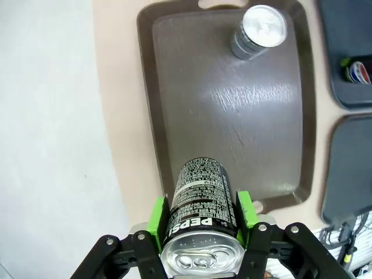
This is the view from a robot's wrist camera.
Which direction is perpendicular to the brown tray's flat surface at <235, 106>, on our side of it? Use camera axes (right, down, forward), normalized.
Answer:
x=-0.04, y=0.26, z=-0.97
